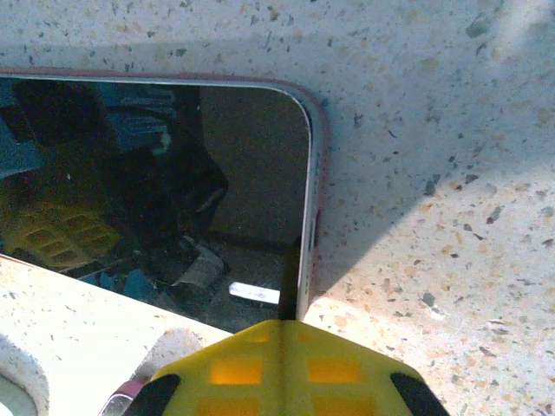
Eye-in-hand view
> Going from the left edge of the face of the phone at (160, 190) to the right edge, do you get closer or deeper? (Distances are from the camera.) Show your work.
Normal (right, down, forward): [-0.30, 0.28, -0.91]
Result: Closer
